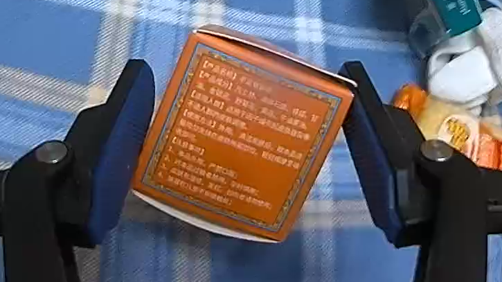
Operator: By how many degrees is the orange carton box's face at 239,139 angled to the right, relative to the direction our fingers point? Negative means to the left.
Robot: 1
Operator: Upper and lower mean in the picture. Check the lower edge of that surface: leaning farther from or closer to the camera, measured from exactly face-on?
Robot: farther
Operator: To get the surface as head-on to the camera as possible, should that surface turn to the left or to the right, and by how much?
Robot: turn it left by 1°
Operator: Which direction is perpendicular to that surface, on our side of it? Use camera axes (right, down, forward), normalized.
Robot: [0.04, 0.31, -0.95]
